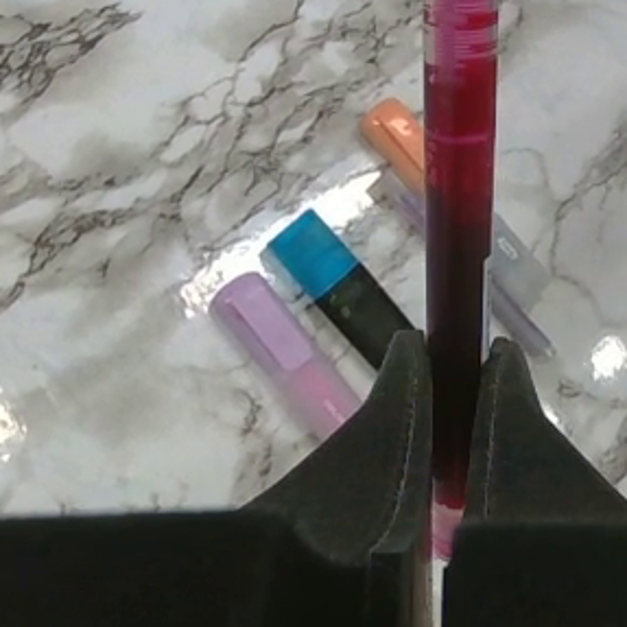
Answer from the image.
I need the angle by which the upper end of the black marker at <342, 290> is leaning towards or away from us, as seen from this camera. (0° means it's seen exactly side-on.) 3 deg towards us
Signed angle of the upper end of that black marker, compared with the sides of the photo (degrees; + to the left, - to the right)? 38
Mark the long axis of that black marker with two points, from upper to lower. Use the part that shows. <290, 224> and <393, 354>
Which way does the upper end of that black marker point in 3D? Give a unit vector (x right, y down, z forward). (-0.62, -0.79, -0.05)
